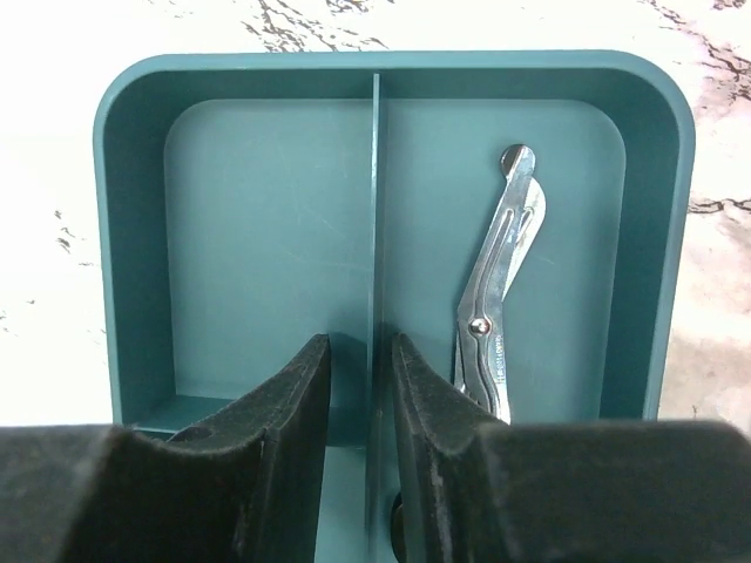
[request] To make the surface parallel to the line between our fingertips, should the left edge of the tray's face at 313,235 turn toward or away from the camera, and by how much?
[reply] turn it 5 deg toward the camera
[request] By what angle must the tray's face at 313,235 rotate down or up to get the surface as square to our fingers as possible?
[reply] turn it 40 deg down
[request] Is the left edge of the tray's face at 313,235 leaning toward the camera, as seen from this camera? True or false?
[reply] false
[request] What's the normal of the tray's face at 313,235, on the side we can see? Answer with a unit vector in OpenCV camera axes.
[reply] (-0.10, 0.16, -0.98)
